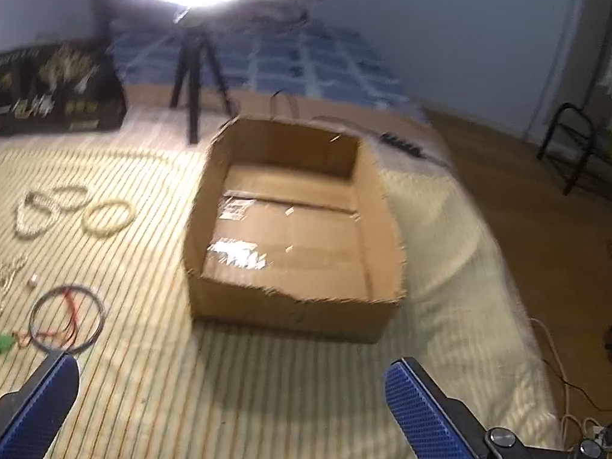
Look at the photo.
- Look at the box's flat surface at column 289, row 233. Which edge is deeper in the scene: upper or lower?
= Upper
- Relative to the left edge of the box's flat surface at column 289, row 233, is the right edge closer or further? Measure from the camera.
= Further
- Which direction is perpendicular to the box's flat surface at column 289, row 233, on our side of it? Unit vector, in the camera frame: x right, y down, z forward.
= (0.19, -0.73, -0.65)
